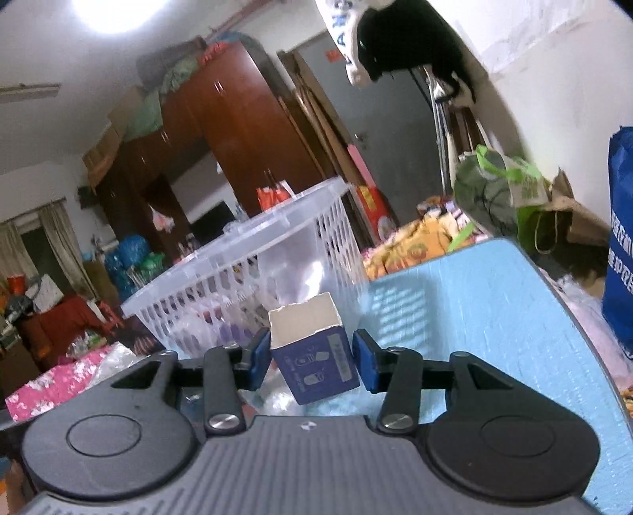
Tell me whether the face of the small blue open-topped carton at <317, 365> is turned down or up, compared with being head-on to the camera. Down
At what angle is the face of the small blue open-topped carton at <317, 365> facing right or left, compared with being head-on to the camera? 3 deg right
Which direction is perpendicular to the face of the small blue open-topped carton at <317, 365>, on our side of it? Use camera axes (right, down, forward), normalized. x=0.04, y=0.08, z=-1.00
